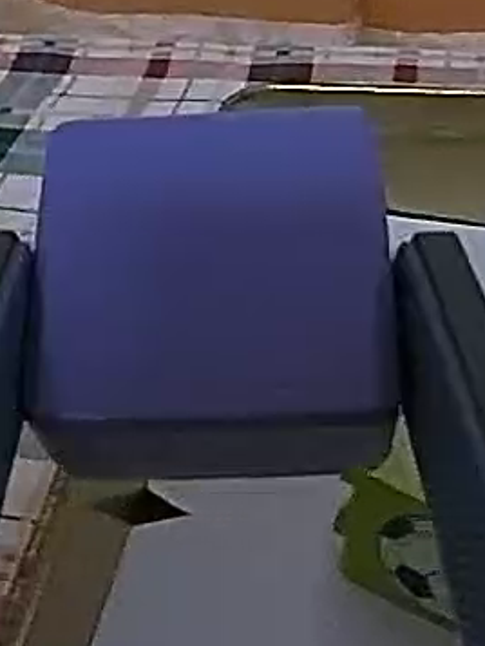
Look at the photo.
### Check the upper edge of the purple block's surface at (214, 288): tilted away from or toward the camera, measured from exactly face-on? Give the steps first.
Normal (right, down, forward): [-0.04, -0.36, -0.93]
Result: away from the camera

